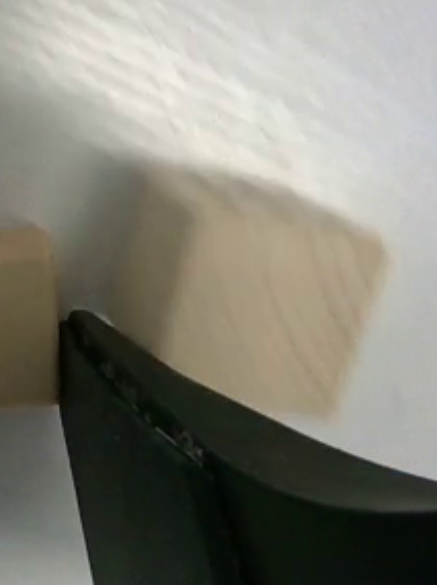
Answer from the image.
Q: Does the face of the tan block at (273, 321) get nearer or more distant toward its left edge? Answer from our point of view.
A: Nearer.
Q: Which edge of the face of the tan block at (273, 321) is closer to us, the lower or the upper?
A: Upper.
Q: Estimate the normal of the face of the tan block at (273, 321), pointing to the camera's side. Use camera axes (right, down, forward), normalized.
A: [0.32, 0.30, -0.90]
